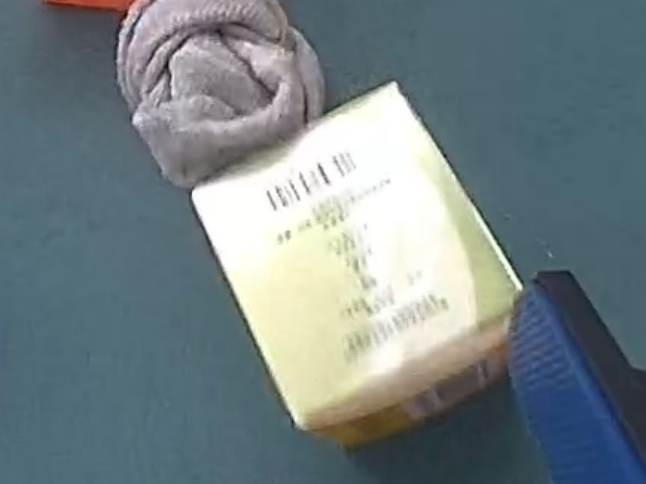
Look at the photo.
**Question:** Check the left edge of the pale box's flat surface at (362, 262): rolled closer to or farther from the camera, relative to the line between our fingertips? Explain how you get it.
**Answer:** Normal (right, down, forward): [-0.19, -0.30, -0.93]
Line between the fingertips: [1.00, -0.01, 0.09]
Result: farther

